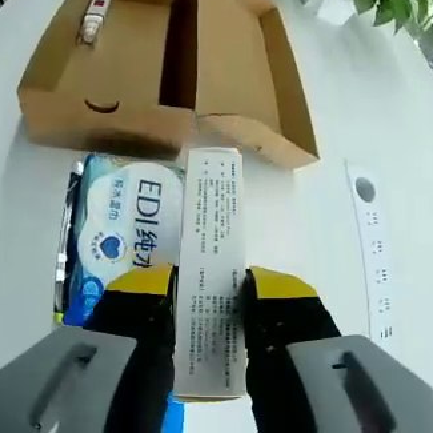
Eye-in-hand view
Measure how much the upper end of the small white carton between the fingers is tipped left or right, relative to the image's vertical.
right by 1°

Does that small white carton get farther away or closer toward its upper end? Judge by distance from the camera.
farther away

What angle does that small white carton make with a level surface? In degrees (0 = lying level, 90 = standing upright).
6°

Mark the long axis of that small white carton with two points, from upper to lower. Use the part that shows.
(213, 147) and (210, 402)

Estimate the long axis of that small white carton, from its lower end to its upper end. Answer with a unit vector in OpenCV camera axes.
(0.00, -0.93, 0.38)

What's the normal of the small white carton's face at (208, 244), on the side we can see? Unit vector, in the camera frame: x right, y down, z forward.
(0.08, -0.41, -0.91)

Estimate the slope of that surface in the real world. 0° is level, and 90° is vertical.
16°

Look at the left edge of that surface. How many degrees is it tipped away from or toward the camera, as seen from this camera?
toward the camera by 3°

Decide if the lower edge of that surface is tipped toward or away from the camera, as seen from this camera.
toward the camera

